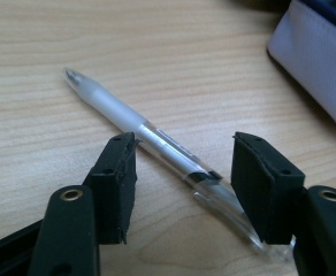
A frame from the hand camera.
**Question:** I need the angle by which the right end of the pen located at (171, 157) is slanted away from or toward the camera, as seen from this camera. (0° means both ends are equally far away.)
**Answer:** Toward by 8°

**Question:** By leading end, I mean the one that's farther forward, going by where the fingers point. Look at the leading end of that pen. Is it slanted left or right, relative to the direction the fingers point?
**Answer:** Left

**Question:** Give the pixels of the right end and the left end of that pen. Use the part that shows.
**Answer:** (286, 255) and (67, 66)

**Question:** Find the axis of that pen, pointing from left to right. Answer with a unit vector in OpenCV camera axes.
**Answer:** x=0.75, y=0.64, z=-0.16

